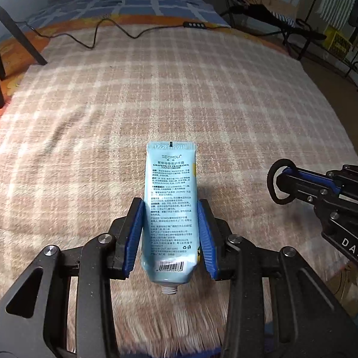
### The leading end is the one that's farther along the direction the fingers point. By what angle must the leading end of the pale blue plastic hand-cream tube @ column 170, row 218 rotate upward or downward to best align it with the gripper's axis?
turn it downward by 44°

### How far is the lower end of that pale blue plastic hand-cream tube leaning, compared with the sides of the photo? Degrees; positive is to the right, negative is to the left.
0

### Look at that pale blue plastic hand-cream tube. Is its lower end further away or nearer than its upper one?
nearer

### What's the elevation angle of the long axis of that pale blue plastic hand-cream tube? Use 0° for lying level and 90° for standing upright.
1°

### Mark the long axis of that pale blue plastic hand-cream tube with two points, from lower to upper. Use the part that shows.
column 169, row 293 and column 170, row 140

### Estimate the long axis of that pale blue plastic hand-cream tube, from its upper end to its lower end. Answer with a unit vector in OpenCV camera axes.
(0.02, 0.91, -0.41)

